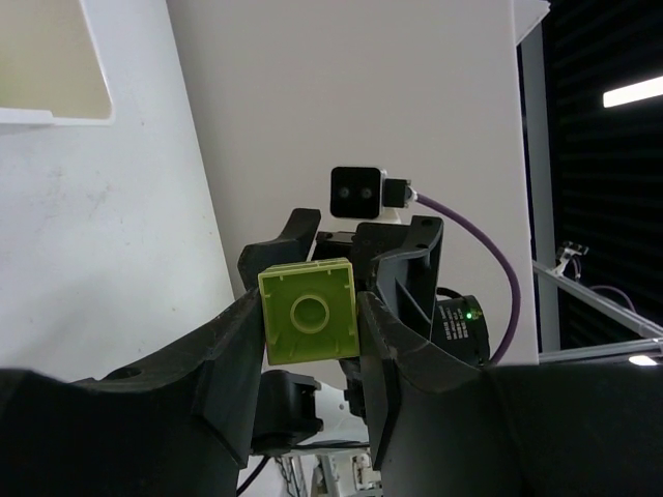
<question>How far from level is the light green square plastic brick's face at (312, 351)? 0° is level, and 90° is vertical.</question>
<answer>84 degrees</answer>
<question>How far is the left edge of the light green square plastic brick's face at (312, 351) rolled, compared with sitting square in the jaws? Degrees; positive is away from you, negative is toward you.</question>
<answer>-2</answer>
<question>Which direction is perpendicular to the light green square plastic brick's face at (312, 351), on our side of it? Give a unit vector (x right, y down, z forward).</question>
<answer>[0.03, -0.02, -1.00]</answer>
